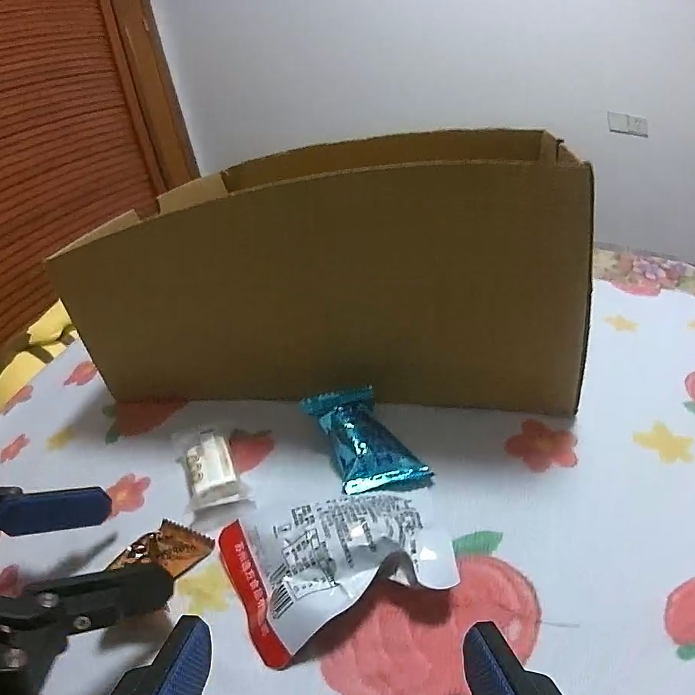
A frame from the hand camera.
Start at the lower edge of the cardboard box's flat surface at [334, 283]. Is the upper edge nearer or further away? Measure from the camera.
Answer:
Nearer
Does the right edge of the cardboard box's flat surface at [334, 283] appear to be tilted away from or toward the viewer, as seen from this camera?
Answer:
Toward the viewer
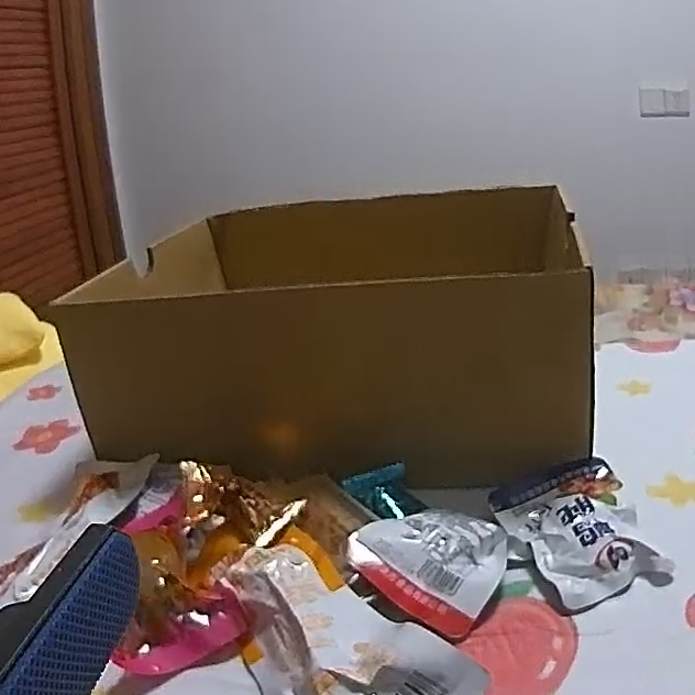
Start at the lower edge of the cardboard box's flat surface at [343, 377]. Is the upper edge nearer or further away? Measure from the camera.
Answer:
Nearer
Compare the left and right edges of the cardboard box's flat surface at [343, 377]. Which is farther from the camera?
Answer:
The left edge
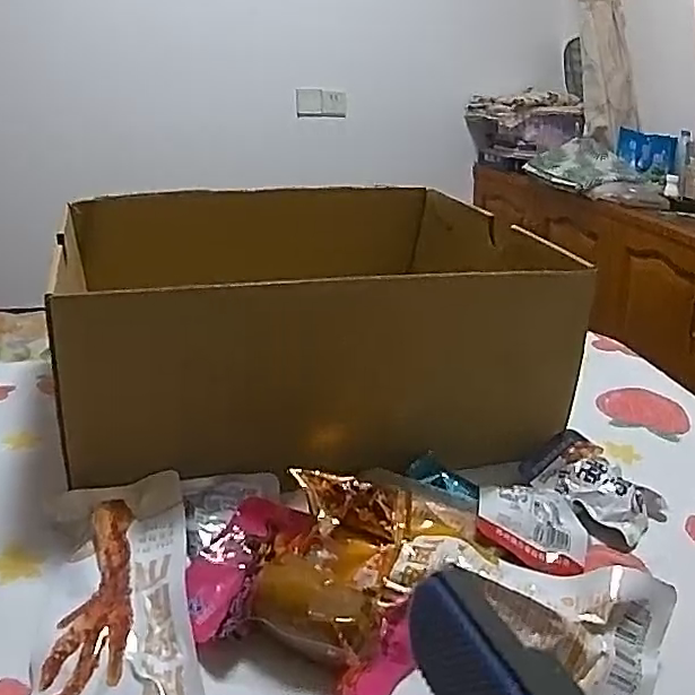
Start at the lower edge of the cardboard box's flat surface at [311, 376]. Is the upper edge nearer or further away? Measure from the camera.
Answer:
Nearer
